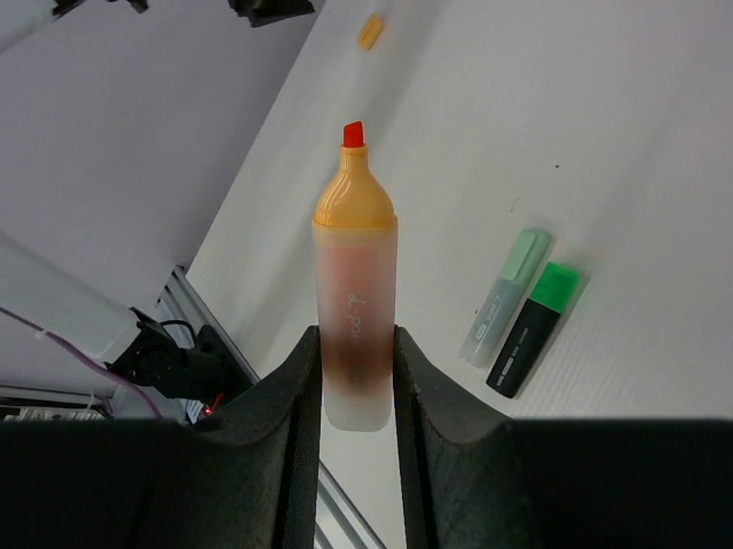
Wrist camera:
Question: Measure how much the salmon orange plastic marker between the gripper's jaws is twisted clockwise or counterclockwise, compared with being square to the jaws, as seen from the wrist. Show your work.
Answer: Ends: upper <350, 123>; lower <359, 431>
Axis, lower to upper (right, down, forward): x=-0.02, y=-0.92, z=-0.40
Fingers: x=-0.01, y=-0.76, z=0.65
Result: CCW by 1°

